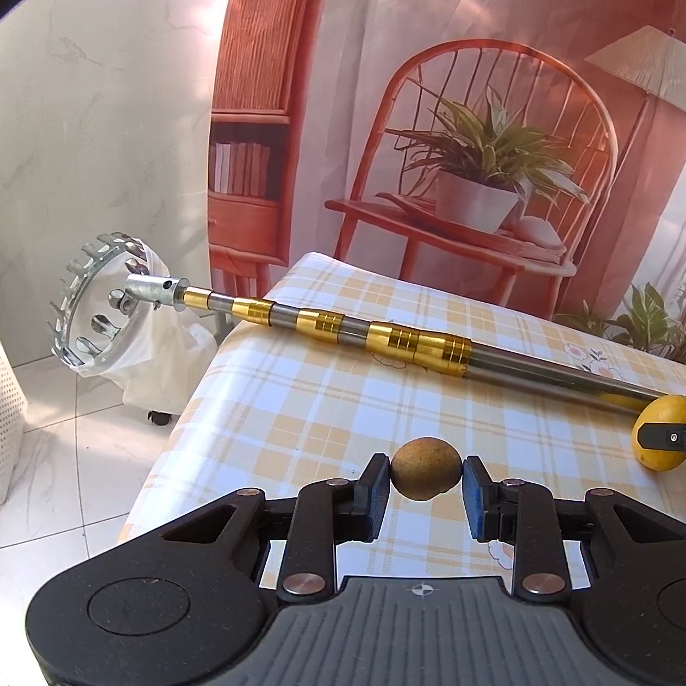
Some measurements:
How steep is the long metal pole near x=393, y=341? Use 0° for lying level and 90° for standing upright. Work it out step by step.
Ends: right x=661, y=407; left x=126, y=282
Axis, left to right (right, down, forward): x=0.96, y=0.22, z=-0.16
Up: x=0.10, y=-0.79, z=-0.60
Result: 1 deg
